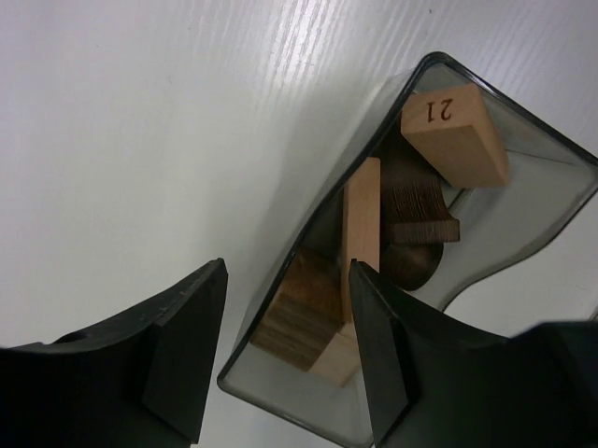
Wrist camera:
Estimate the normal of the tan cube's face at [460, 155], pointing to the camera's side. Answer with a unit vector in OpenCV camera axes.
[-0.15, 0.98, -0.16]

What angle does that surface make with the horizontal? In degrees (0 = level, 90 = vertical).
62°

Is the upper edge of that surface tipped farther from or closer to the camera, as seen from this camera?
closer

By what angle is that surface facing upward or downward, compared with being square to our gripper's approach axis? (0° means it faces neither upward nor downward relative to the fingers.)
31° down

